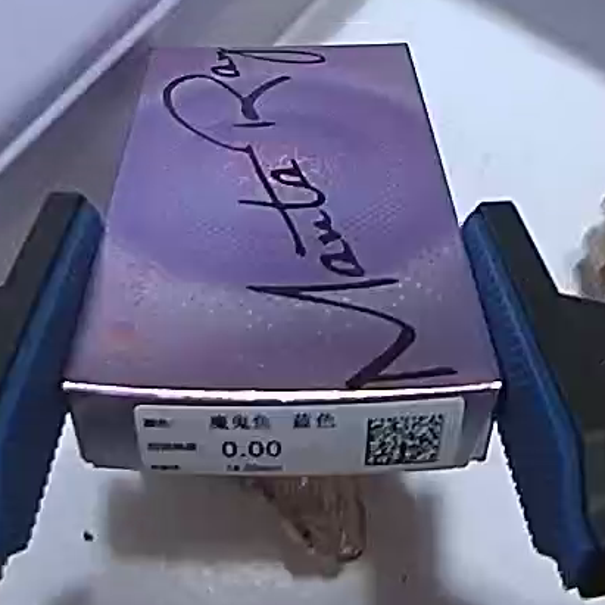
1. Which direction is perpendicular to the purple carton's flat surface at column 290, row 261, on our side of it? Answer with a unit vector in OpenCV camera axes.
[0.00, -0.72, -0.70]
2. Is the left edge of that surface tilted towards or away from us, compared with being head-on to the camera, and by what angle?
1° away
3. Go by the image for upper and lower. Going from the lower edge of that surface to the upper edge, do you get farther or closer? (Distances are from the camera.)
farther
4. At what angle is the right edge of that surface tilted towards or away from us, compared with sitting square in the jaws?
2° towards
